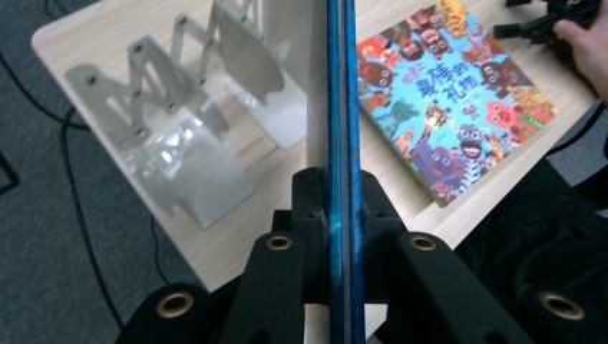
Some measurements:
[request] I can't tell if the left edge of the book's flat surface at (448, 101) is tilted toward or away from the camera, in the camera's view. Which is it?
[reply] toward the camera
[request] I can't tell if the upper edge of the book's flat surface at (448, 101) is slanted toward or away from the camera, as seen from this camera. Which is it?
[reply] away from the camera
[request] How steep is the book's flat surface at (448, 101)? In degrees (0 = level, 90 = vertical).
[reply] 2°
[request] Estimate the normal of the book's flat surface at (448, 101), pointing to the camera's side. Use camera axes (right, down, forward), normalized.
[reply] [0.14, -0.28, -0.95]
